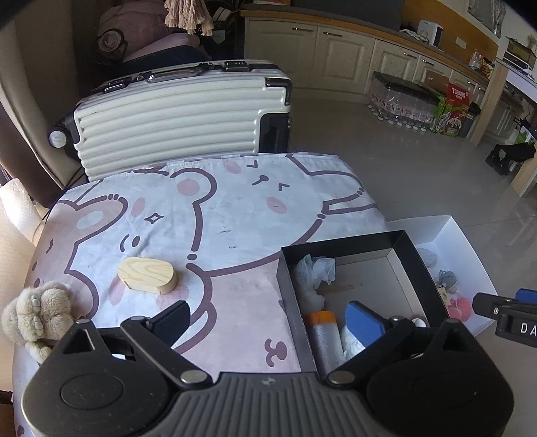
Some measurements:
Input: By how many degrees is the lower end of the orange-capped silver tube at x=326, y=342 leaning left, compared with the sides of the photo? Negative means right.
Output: -16
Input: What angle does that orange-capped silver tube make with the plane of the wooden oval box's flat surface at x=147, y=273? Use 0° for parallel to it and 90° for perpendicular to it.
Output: 13 deg
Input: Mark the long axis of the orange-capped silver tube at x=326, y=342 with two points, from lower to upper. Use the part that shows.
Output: x=335, y=375 and x=317, y=310
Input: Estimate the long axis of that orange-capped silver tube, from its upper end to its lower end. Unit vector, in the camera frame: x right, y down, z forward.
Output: x=0.25, y=0.85, z=-0.46
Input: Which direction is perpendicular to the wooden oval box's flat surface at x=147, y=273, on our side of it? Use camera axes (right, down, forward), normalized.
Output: x=0.05, y=-0.67, z=-0.74
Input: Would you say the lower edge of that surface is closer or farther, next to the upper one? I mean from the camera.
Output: Closer
